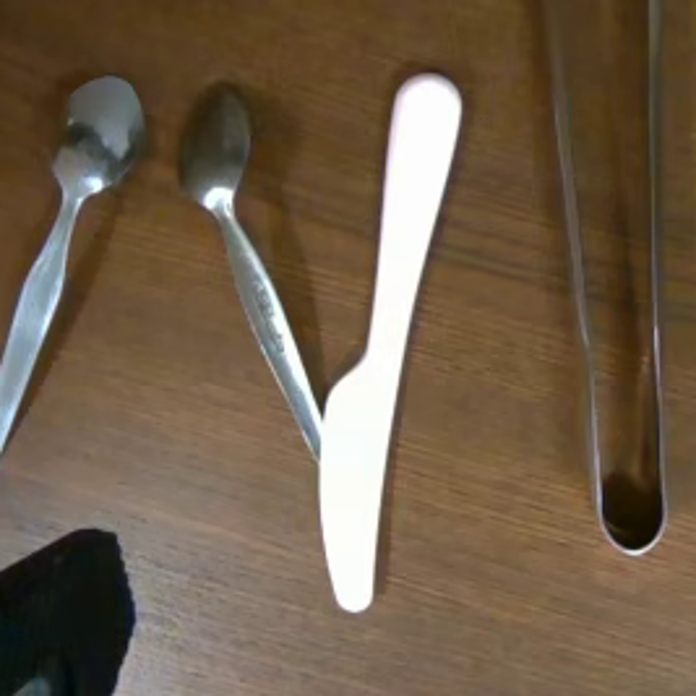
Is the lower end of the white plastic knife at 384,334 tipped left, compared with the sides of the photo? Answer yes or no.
Yes

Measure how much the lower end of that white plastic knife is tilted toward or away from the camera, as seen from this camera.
Away by 6°

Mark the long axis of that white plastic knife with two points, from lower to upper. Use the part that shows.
327,608 and 439,76

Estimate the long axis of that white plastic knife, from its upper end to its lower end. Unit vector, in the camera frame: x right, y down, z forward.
[-0.19, 0.97, 0.12]

